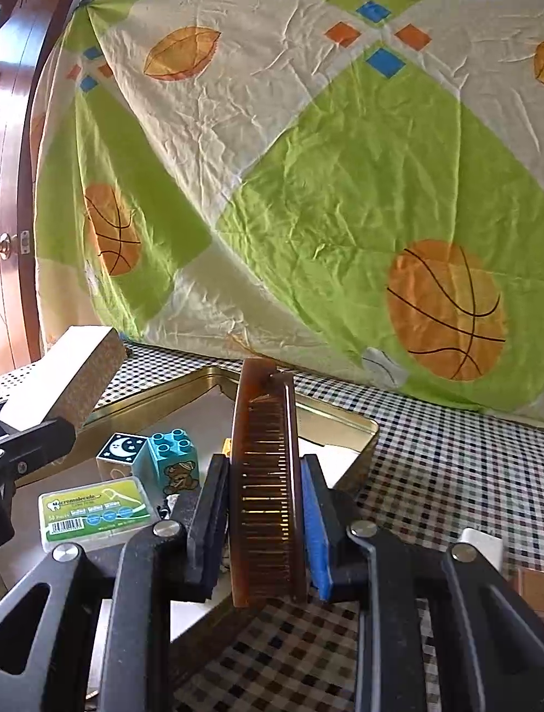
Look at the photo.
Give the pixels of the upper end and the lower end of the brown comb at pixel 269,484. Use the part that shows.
267,358 and 270,608
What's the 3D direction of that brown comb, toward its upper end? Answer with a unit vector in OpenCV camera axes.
[-0.02, -0.74, 0.68]
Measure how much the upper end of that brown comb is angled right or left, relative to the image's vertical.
left by 1 degree
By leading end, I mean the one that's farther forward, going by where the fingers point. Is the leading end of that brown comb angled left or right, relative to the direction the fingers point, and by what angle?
0 degrees
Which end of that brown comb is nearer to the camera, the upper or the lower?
lower
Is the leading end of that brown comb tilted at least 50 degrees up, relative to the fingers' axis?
nope
